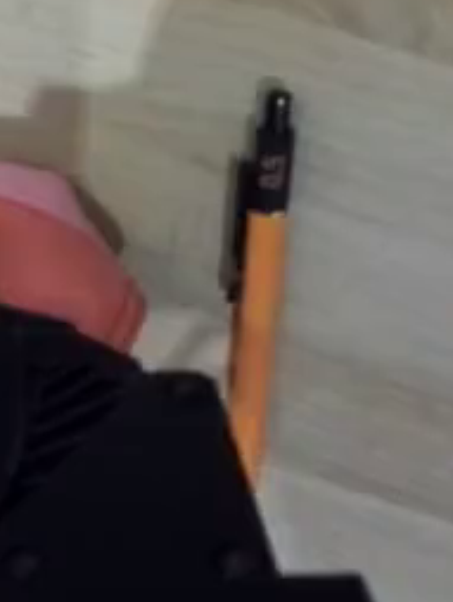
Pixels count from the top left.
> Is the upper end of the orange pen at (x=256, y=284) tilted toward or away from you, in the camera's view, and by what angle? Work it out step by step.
Ends: upper (x=269, y=88); lower (x=243, y=480)
Axis, lower to upper (right, down, forward): (0.05, -0.85, -0.53)
Result: 32° toward
